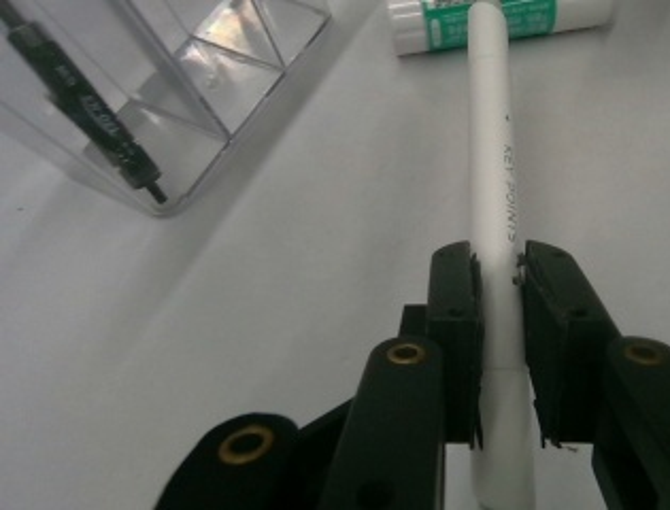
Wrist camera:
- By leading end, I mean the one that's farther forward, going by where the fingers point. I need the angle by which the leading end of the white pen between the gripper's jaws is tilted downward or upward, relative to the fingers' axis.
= Up by 54 deg.
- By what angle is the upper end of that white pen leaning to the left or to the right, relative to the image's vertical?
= Left by 3 deg.
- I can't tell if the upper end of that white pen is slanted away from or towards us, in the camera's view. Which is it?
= Away.
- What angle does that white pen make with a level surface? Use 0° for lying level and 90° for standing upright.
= 6 deg.
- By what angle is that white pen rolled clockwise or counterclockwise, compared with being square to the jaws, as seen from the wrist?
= CCW by 2 deg.
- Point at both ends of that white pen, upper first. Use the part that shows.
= (x=482, y=0) and (x=510, y=509)
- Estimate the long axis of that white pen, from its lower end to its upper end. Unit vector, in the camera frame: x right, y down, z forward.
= x=0.05, y=-0.95, z=0.30
